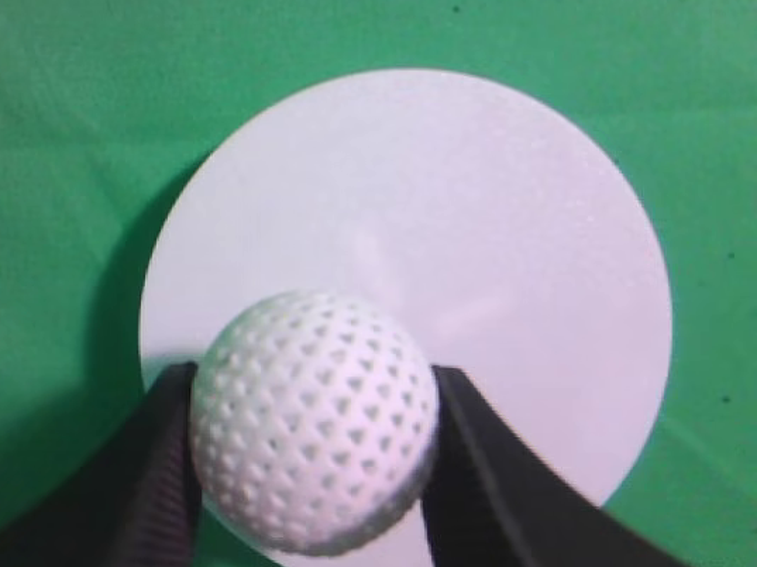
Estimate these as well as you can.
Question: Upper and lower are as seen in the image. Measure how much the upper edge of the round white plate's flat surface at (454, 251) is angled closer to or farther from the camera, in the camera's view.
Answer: closer to the camera by 7°

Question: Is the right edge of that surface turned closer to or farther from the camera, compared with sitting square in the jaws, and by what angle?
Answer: closer to the camera by 2°

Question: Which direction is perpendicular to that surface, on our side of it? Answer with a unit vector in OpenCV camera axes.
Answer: x=0.06, y=0.16, z=-0.99

